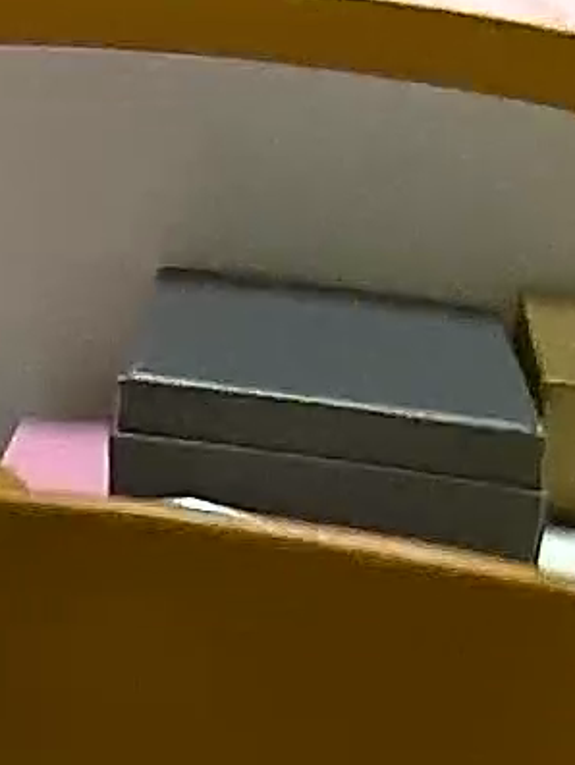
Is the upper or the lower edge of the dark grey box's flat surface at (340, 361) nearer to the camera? Lower.
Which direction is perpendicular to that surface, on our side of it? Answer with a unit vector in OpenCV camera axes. (0.08, -0.92, -0.38)
